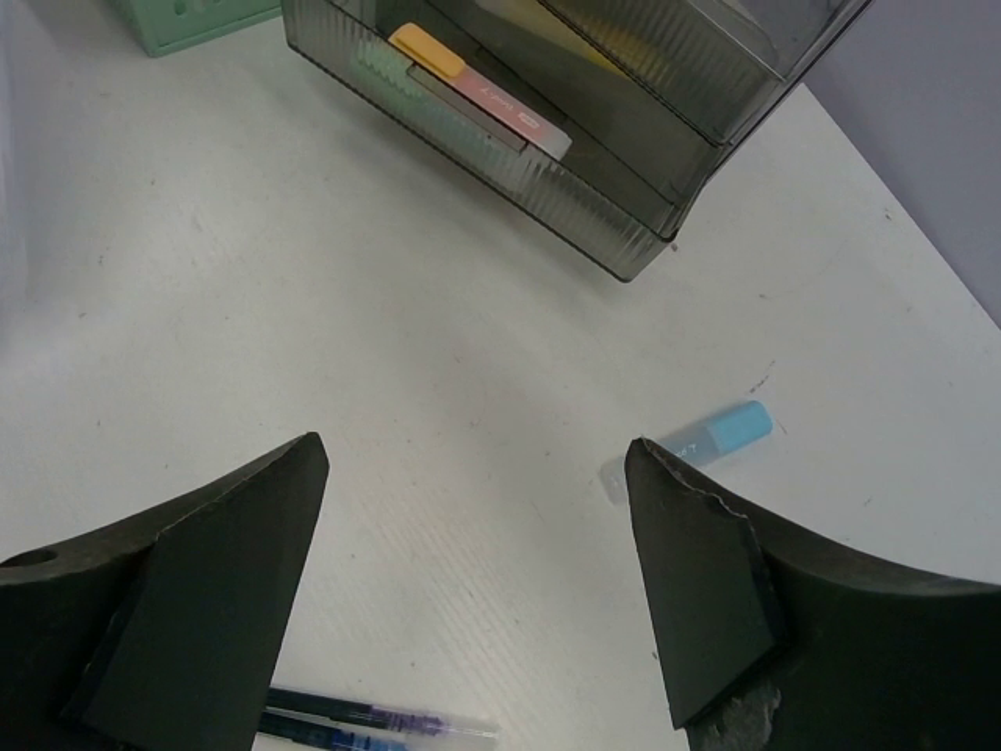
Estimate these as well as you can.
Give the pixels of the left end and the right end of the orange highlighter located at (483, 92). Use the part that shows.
(395, 28) and (565, 151)
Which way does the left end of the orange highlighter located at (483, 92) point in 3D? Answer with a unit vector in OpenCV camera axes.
[-0.82, -0.56, -0.08]
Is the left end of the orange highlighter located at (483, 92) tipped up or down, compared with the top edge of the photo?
up
